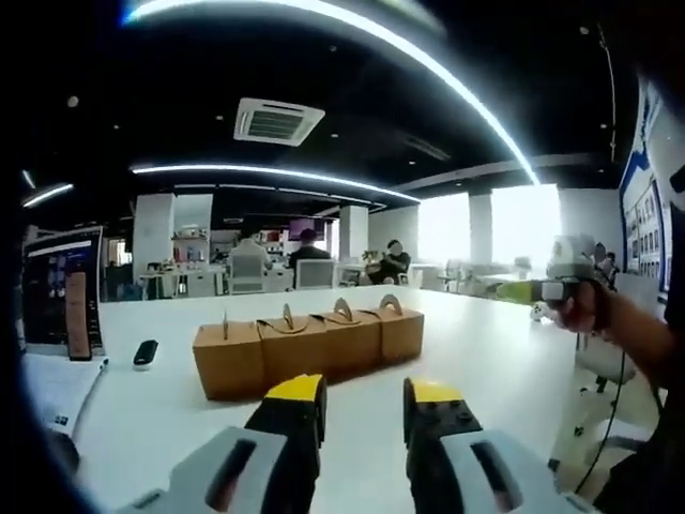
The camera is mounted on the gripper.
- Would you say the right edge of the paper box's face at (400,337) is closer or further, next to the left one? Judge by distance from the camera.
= Further.
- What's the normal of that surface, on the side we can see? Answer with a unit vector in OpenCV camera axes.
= [0.39, 0.04, -0.92]
